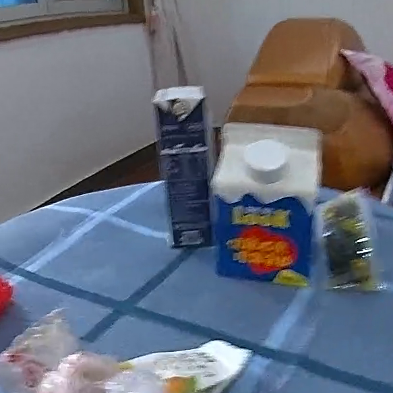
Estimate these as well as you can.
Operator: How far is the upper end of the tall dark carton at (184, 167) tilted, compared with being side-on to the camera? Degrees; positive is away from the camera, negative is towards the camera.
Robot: -20
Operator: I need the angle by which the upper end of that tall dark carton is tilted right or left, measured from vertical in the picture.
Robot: 5° left
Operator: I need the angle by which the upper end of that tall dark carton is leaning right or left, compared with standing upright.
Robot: 1° left
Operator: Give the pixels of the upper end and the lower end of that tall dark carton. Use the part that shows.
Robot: (177, 86) and (190, 248)
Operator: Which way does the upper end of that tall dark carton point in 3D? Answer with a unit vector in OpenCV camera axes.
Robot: [-0.05, -0.92, -0.39]
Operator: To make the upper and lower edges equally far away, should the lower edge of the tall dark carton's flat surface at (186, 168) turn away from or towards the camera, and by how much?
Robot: Turn it 19° towards the camera
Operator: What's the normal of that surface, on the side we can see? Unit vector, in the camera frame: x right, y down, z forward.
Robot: [0.02, 0.39, -0.92]
